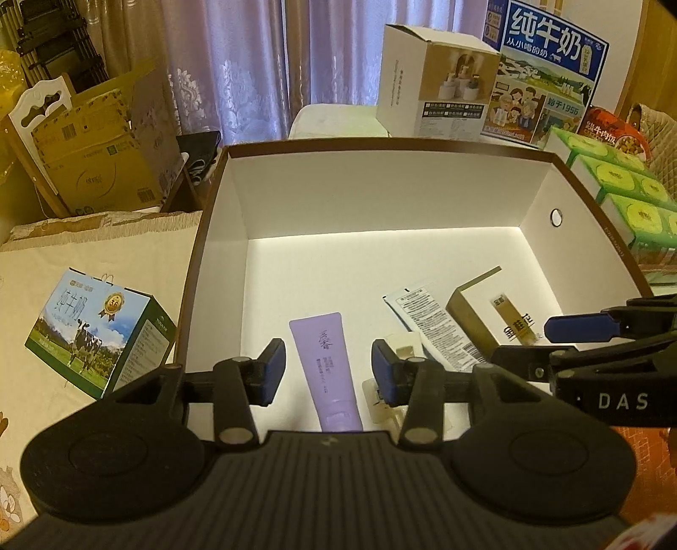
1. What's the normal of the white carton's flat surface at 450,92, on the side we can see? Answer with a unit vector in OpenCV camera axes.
[0.26, 0.79, -0.56]
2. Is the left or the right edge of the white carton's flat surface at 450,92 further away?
right
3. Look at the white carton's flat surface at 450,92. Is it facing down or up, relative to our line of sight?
down
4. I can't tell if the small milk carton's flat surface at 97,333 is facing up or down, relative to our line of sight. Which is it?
up
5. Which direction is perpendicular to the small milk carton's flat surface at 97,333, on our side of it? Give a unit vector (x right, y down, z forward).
[0.02, -0.59, -0.81]
